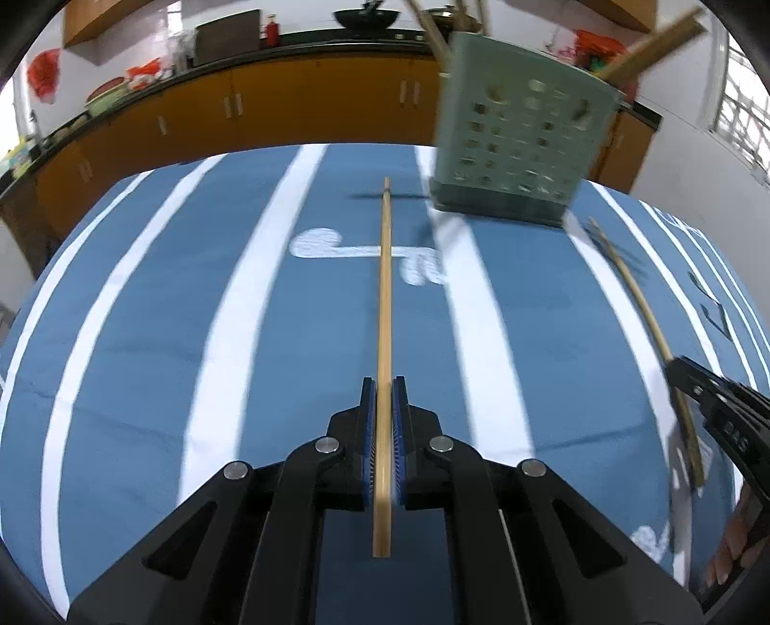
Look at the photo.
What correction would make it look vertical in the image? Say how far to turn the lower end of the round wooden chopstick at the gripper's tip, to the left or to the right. 0°
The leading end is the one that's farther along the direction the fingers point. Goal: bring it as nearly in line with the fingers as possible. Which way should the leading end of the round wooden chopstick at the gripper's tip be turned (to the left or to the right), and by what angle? turn it left by 1°
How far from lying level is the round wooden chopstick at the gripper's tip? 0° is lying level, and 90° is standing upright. 4°
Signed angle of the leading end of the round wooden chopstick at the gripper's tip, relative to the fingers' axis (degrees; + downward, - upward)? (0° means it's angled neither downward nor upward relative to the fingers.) -33
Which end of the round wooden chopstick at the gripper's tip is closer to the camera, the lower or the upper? lower
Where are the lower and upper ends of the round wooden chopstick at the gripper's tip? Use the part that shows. <383, 557> and <386, 178>
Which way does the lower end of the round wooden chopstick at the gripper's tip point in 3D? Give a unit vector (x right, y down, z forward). (-0.01, 0.75, -0.66)
